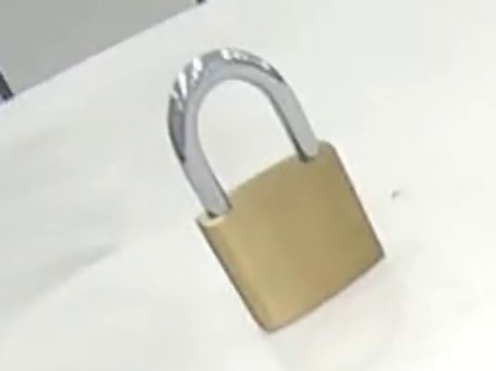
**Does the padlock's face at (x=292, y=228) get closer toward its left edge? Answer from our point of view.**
Yes

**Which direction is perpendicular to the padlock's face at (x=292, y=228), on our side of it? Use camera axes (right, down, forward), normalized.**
x=0.37, y=0.04, z=-0.93

